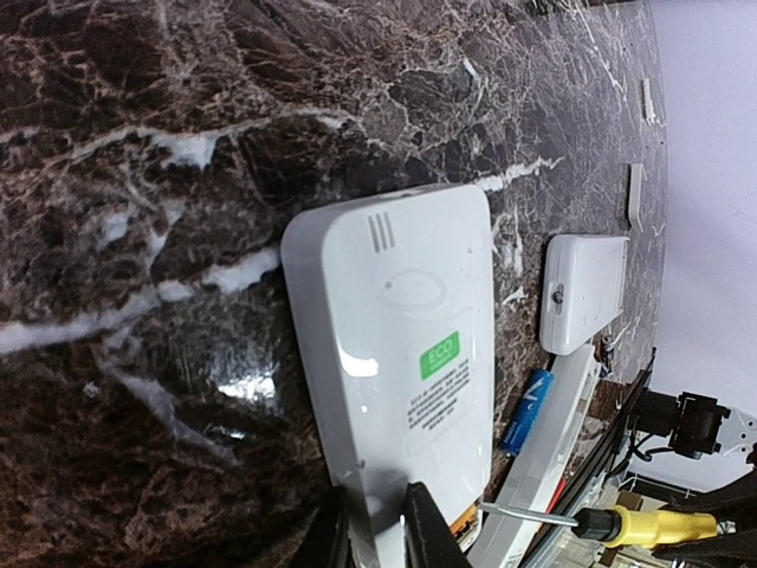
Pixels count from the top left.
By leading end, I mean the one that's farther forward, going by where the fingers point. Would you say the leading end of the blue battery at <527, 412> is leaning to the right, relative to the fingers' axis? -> Yes.
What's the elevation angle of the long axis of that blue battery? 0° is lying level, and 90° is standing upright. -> 0 degrees.
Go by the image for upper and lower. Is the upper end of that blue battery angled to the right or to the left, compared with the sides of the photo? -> Right.
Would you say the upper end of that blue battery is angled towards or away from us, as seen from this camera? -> Away.
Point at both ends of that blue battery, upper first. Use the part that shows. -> <545, 370> and <507, 454>
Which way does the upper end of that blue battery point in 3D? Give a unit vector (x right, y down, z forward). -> (0.50, -0.79, 0.35)
